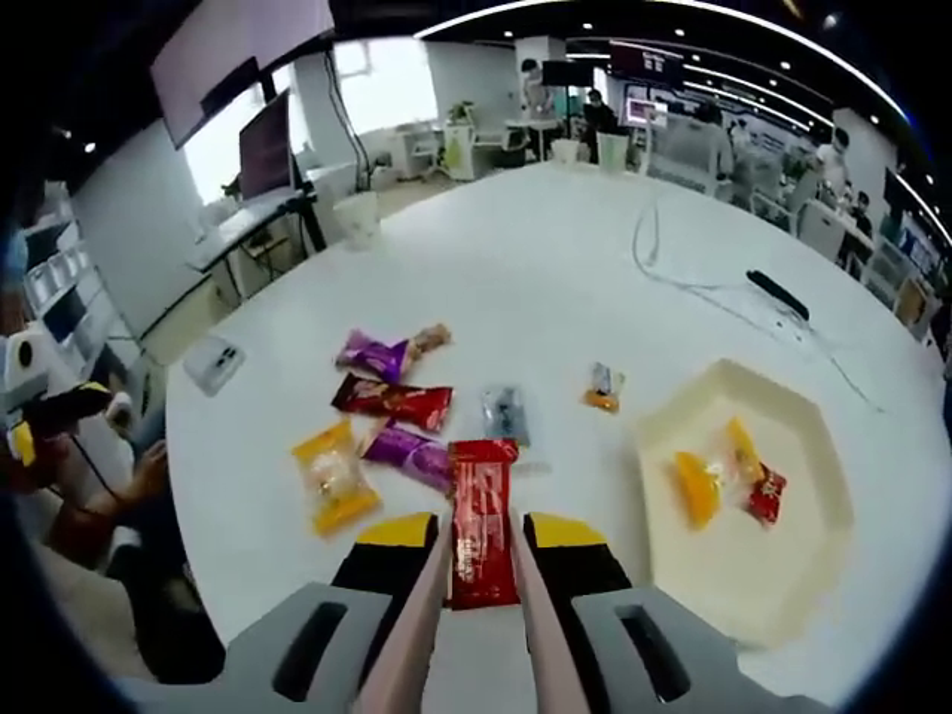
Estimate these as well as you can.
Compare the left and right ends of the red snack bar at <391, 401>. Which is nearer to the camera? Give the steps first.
Ends: right <449, 413>; left <334, 388>
Axis, left to right (right, down, forward): [0.96, 0.13, -0.26]
Result: Right
